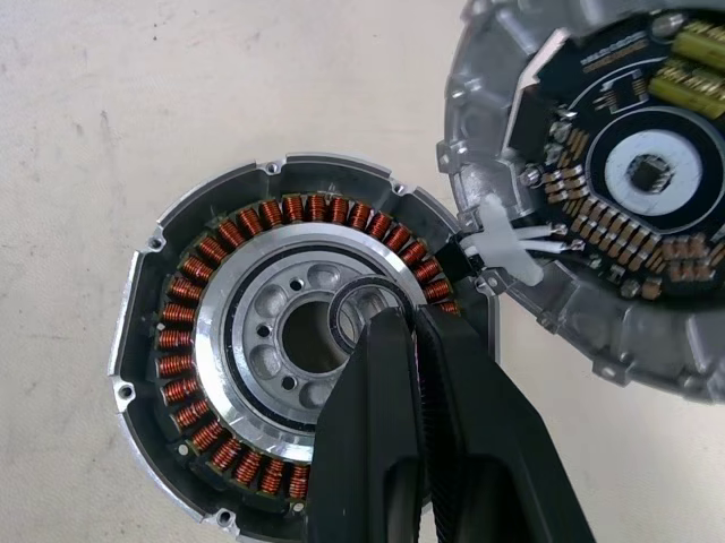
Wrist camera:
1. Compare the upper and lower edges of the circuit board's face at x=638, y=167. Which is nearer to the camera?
upper
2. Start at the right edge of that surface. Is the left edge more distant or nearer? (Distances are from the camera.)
more distant
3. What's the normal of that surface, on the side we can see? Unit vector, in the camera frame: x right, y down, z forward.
(-0.70, 0.40, -0.60)
